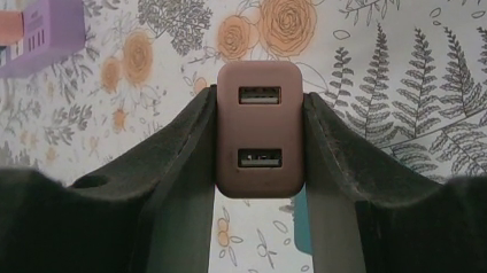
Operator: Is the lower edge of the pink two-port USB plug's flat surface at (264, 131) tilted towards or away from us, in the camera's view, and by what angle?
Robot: 8 degrees away from us
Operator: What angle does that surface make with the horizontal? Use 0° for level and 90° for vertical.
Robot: 45 degrees
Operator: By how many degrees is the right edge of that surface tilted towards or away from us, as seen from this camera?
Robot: 2 degrees away from us
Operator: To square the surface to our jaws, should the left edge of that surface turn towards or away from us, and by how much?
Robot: turn it 3 degrees away from us
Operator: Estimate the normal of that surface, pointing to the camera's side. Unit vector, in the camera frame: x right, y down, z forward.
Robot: [-0.01, 0.14, -0.99]
